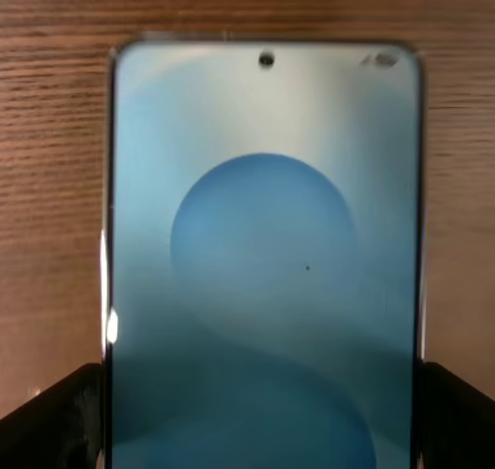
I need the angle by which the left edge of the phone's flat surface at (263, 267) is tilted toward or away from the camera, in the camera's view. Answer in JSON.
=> {"direction": "toward", "degrees": 4}
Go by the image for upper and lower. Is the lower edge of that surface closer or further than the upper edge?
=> Further.
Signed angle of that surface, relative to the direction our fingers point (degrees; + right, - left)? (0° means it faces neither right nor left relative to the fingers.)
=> 5
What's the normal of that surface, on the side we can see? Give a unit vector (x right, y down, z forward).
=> x=0.04, y=0.08, z=-1.00
